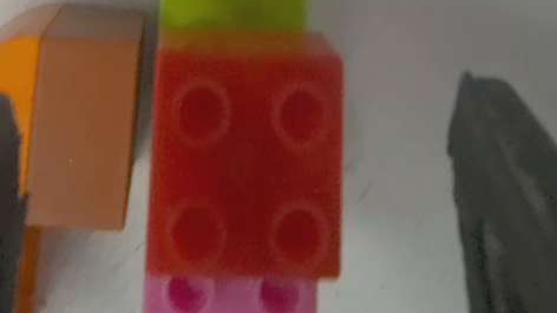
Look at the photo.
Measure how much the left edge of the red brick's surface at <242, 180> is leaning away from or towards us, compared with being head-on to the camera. 5° towards.
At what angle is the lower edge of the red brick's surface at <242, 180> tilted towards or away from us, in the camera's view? 20° away.
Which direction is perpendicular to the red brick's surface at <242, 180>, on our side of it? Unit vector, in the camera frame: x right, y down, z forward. x=0.12, y=0.31, z=-0.94
